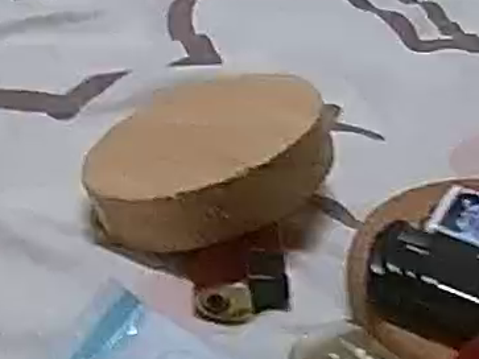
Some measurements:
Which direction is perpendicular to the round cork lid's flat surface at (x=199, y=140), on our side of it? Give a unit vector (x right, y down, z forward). x=-0.28, y=-0.82, z=-0.50
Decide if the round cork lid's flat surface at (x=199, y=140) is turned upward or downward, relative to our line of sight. up
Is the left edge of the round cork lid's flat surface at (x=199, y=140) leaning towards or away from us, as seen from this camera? away
